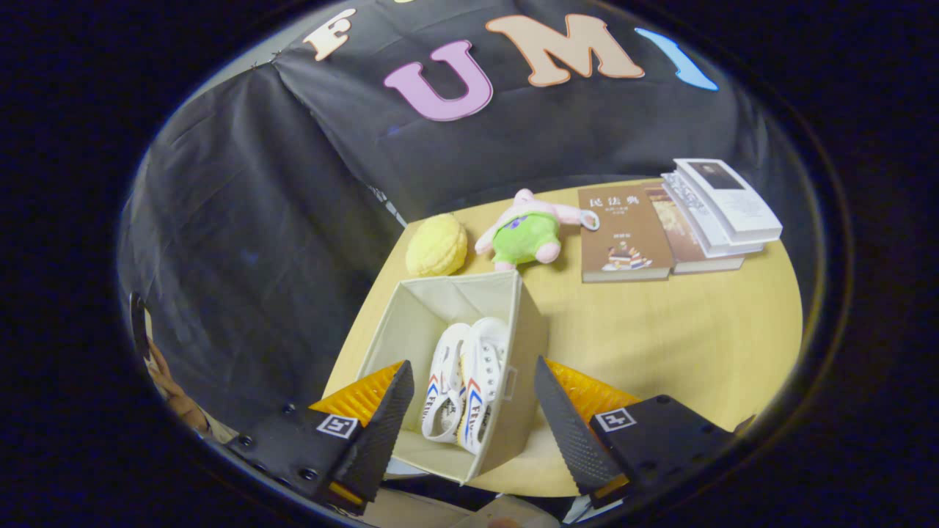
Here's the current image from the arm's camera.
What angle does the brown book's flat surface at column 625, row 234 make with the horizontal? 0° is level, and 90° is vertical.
2 degrees
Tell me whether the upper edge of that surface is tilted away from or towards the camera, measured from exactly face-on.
away
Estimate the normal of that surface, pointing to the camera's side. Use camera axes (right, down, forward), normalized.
[-0.44, -0.62, -0.65]
